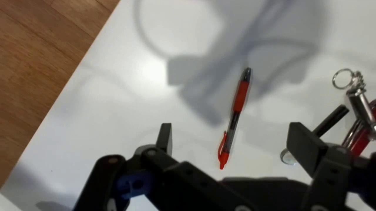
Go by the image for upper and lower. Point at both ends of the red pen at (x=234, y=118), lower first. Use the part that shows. (x=219, y=168) and (x=248, y=67)
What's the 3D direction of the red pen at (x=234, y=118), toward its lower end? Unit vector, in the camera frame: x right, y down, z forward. [-0.19, 0.93, 0.31]
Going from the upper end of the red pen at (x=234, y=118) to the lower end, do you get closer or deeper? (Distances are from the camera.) Deeper.
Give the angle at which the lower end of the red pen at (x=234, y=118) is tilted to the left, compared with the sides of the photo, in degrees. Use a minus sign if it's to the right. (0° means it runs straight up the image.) 16
